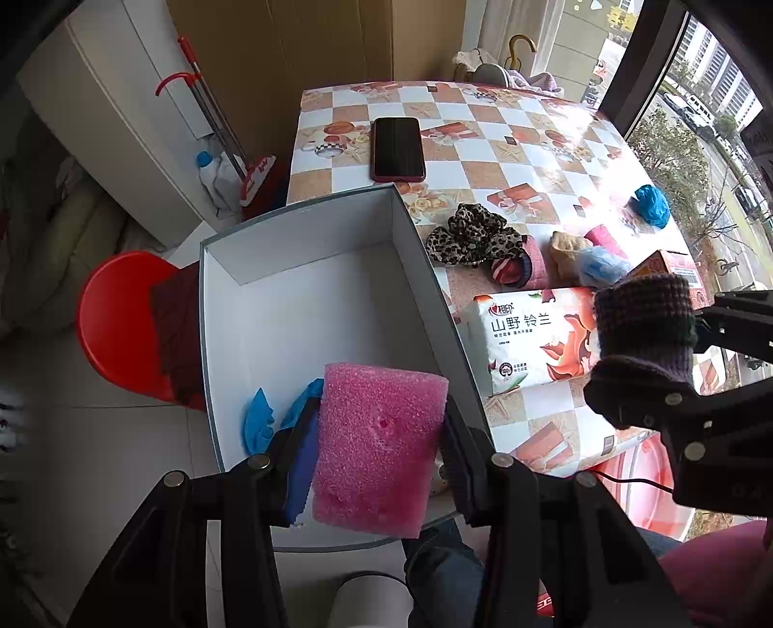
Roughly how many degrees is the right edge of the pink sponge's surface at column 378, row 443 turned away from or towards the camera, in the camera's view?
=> towards by 3°
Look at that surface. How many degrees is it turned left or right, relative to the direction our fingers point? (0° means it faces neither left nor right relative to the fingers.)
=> left by 4°
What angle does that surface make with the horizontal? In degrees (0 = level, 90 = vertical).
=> 9°
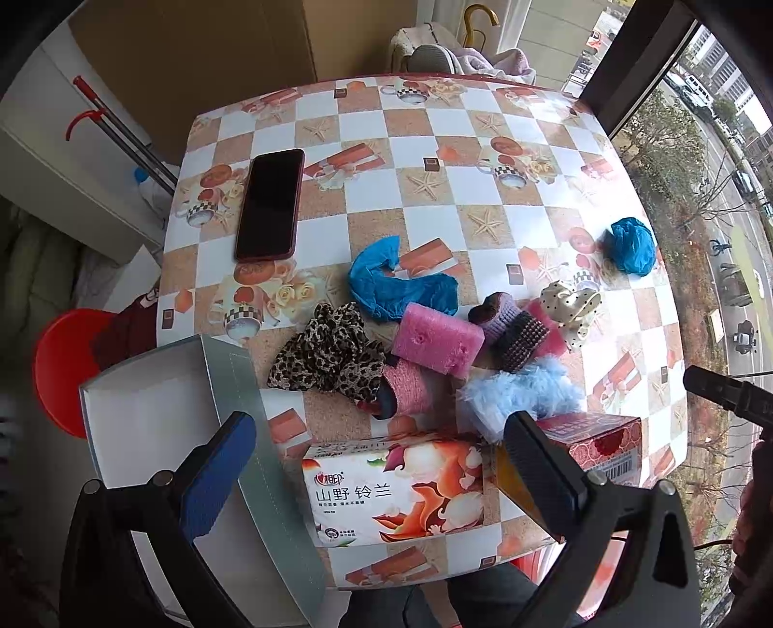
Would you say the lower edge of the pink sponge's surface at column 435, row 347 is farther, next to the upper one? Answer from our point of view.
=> yes
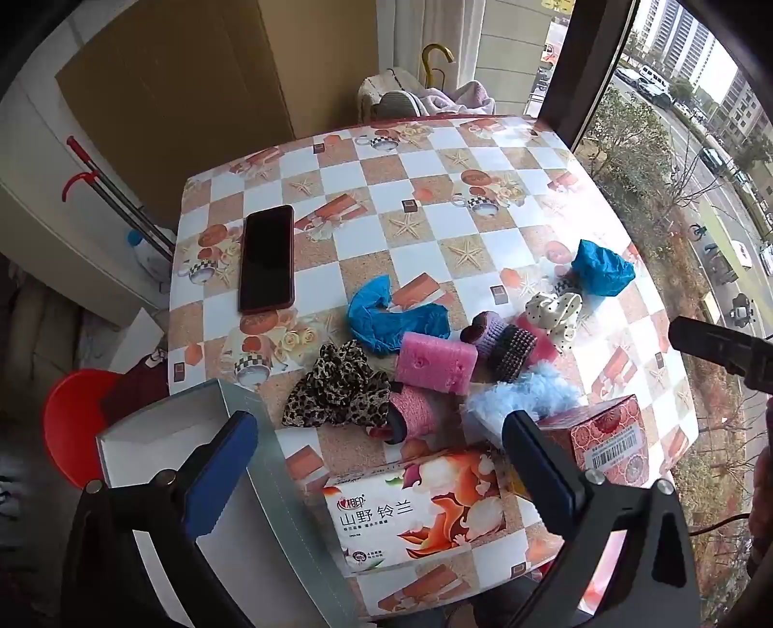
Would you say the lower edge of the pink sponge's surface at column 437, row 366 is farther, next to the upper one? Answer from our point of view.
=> yes
